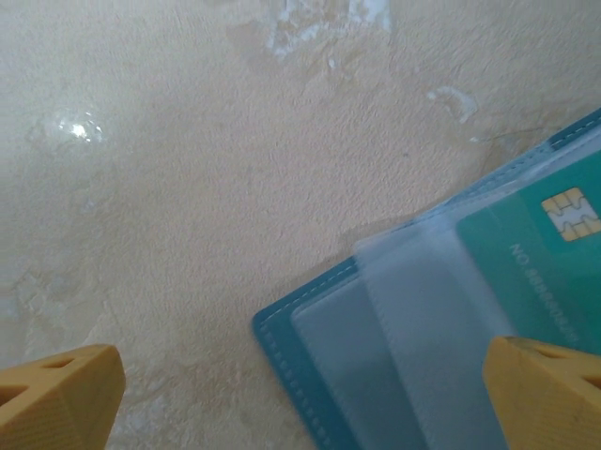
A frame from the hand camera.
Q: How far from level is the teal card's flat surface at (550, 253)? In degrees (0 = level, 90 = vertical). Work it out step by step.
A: Normal (right, down, forward): (-0.38, -0.03, -0.92)
Up: (-0.13, -0.10, -0.99)
Result: 15 degrees
